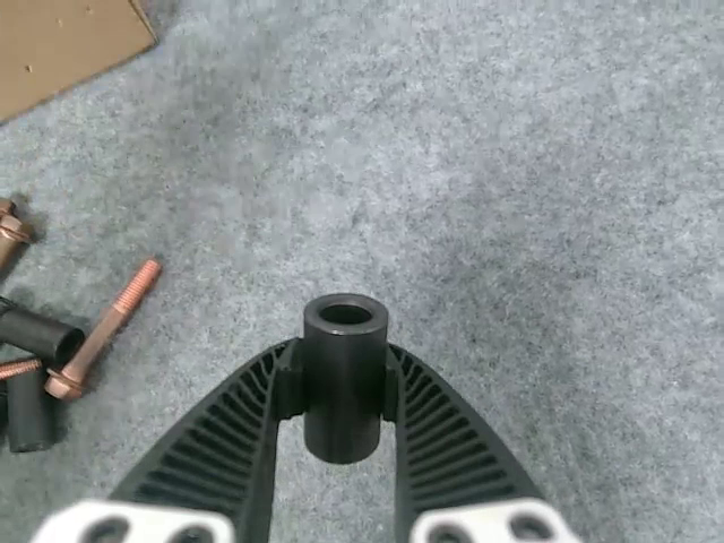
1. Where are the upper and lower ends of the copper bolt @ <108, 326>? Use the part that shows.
<156, 261> and <56, 397>
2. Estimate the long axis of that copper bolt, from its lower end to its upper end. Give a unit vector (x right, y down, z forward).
x=0.47, y=-0.82, z=0.33
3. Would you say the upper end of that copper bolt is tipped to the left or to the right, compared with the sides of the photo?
right
